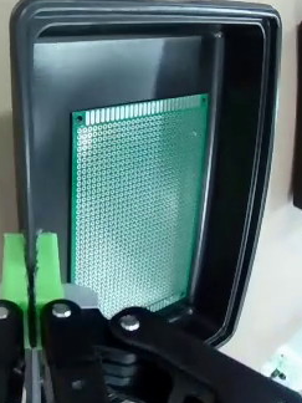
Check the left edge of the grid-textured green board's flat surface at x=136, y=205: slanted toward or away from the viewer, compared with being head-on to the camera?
toward
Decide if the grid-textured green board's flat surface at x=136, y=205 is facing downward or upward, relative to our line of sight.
down
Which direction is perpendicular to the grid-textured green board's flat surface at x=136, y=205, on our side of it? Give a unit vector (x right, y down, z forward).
(0.64, 0.37, -0.68)
